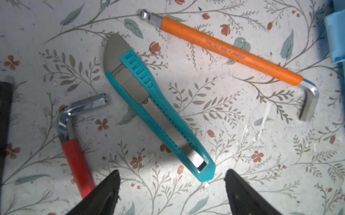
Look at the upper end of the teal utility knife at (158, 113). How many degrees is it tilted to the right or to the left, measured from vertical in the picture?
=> Left by 39°
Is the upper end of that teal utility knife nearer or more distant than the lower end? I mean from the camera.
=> Nearer
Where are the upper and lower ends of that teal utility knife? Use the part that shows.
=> (101, 43) and (211, 179)
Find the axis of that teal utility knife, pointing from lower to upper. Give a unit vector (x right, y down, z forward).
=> [-0.63, -0.76, -0.16]
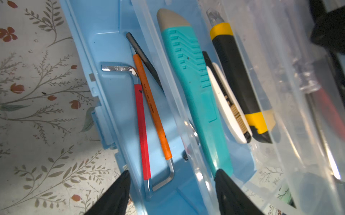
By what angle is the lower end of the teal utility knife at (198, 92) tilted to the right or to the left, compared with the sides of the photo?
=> Right by 18°
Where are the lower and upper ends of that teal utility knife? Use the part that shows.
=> (225, 177) and (169, 3)
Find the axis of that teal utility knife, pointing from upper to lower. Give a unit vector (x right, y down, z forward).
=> [0.33, 0.94, 0.01]
